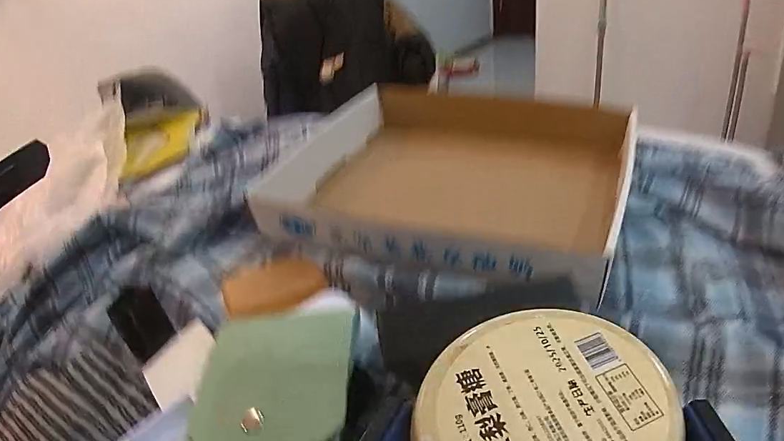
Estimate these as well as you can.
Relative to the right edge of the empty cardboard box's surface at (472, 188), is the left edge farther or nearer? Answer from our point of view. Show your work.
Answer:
Normal (right, down, forward): (-0.21, -0.78, -0.59)
Result: Farther
